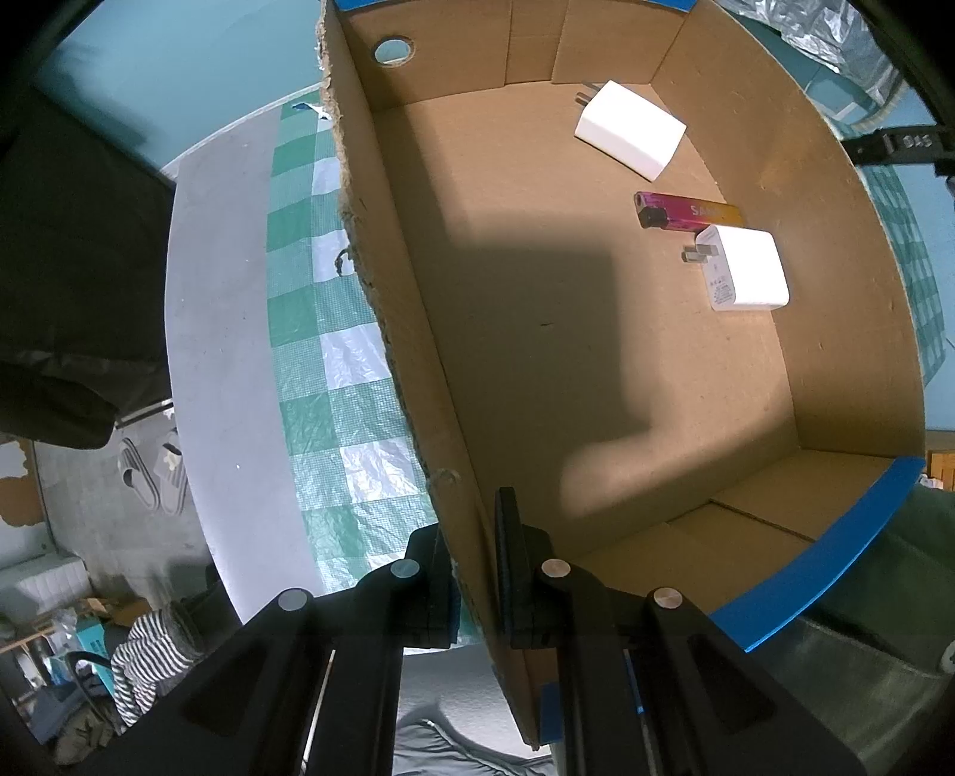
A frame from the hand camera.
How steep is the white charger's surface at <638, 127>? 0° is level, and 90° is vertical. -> 4°
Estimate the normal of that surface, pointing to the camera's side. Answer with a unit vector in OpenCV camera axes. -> (-0.01, 0.01, -1.00)
